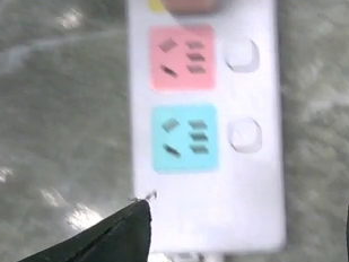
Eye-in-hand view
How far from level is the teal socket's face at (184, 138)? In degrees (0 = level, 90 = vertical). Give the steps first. Normal (right, down, forward): [-0.20, -0.08, -0.98]
Up: [-0.21, -0.08, -0.97]
Result: 1 deg
